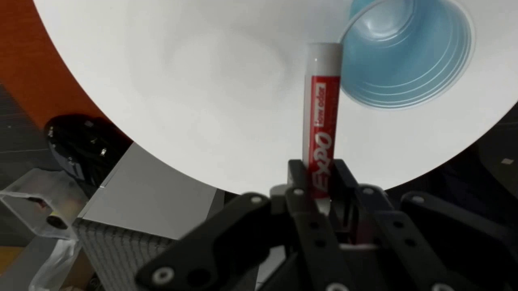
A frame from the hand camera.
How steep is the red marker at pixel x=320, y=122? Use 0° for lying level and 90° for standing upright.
25°
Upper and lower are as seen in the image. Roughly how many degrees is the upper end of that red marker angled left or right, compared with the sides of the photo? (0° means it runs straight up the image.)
Right by 3°
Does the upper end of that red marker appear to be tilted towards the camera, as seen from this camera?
Yes
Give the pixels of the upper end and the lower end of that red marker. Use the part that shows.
x=324, y=43 and x=316, y=199
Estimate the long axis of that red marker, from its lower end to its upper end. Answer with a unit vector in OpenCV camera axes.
(-0.01, -0.95, -0.30)
